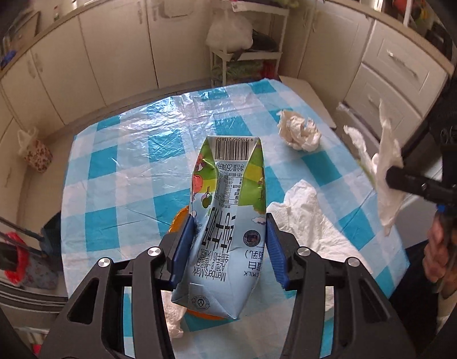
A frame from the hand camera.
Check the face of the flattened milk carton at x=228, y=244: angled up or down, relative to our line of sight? up
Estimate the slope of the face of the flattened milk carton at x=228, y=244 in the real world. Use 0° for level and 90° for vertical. 5 degrees
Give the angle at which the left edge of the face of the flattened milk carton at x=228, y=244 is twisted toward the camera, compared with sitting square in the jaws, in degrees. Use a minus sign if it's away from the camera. -3
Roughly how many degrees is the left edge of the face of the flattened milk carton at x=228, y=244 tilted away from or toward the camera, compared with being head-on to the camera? away by 2 degrees
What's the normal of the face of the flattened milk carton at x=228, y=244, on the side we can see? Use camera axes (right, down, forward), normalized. x=-0.03, y=-0.51, z=-0.86
